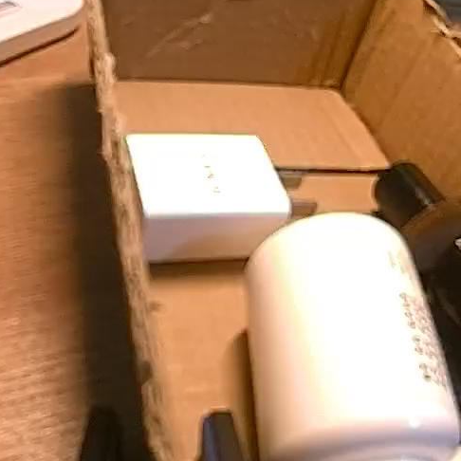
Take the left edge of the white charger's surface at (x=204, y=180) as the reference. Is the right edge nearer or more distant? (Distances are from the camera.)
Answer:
More distant
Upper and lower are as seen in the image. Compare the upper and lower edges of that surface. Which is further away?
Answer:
Upper
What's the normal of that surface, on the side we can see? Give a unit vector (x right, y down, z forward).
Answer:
x=0.24, y=-0.68, z=-0.69
